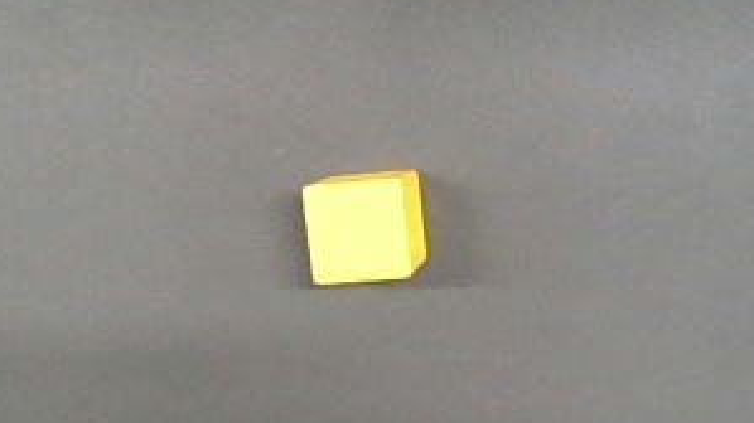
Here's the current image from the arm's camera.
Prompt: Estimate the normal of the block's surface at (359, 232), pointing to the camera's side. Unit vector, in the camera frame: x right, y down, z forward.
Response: (-0.13, 0.09, -0.99)

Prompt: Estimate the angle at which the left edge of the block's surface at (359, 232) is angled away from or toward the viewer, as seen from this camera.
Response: away from the viewer by 9 degrees

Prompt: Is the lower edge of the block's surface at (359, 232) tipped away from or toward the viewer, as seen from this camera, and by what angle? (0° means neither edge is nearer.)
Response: away from the viewer by 6 degrees

